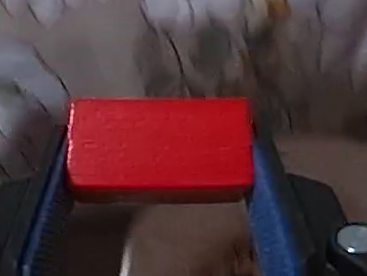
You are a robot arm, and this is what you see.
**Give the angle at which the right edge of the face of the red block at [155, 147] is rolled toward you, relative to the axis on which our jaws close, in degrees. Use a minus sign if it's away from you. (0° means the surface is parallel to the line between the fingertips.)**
1

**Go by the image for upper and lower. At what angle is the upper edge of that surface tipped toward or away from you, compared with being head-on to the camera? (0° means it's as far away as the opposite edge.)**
21 degrees away

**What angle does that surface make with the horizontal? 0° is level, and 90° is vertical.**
6 degrees

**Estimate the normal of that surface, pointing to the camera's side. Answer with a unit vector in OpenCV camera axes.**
(0.04, -0.38, -0.93)

